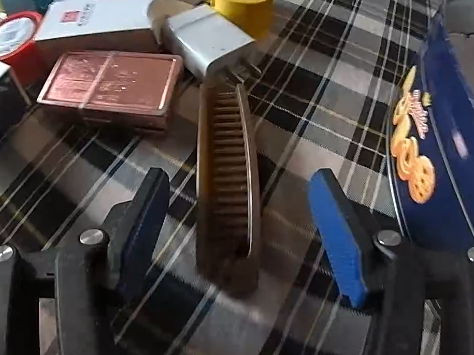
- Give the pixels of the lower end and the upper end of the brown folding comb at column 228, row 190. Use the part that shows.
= column 230, row 295 and column 226, row 84
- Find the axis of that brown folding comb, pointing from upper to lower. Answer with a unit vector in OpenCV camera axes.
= (0.03, 0.92, -0.39)
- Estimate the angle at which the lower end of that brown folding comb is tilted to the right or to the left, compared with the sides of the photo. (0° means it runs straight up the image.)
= 1 deg right
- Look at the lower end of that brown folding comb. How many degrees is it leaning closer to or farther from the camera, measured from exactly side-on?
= 23 deg closer
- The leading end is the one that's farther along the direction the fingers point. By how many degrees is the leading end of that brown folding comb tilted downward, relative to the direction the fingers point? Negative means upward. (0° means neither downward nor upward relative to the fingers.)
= -37
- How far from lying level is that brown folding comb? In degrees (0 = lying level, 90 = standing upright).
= 4 deg
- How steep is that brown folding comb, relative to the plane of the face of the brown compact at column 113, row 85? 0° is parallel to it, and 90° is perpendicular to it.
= 1 deg
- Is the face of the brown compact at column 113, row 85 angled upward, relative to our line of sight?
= yes
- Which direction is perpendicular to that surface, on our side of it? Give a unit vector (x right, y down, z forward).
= (0.04, -0.41, -0.91)
